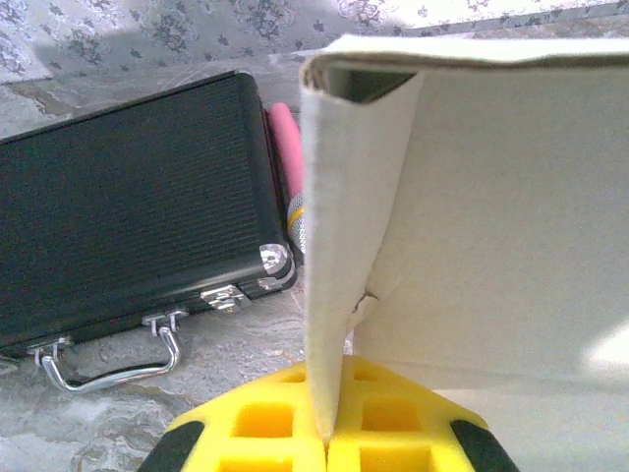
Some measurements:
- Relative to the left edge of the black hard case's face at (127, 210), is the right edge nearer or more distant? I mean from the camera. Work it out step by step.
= Normal (right, down, forward): [-0.18, -0.45, -0.87]
Result: Nearer
